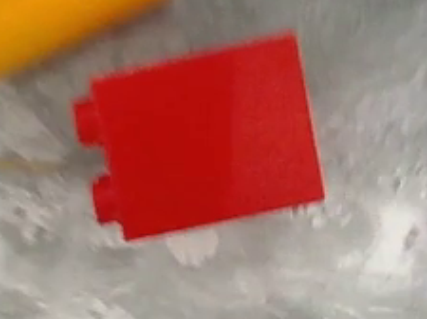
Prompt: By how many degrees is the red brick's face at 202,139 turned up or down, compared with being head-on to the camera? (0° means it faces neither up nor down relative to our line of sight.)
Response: 3° down

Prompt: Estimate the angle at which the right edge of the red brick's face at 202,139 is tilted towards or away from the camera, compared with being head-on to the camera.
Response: 3° away from the camera

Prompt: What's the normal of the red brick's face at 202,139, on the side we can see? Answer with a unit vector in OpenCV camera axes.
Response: x=0.07, y=0.08, z=-0.99

